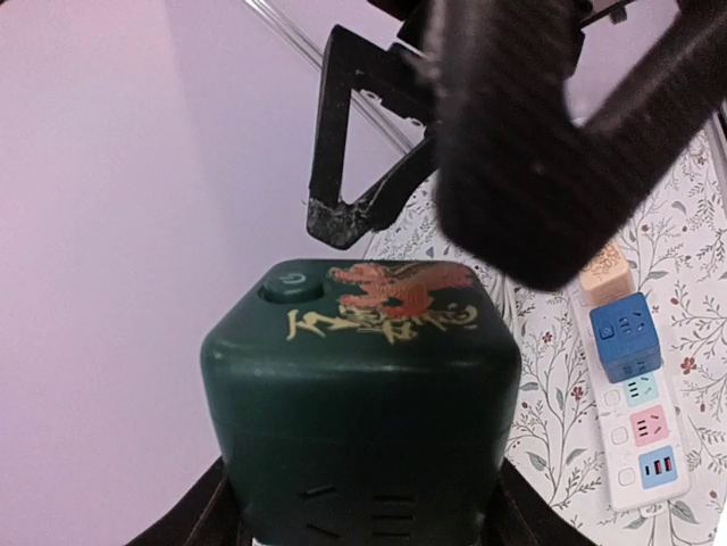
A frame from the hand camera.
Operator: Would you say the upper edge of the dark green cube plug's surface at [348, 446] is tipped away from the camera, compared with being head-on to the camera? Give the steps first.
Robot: Normal (right, down, forward): x=-0.08, y=0.28, z=-0.96
Result: No
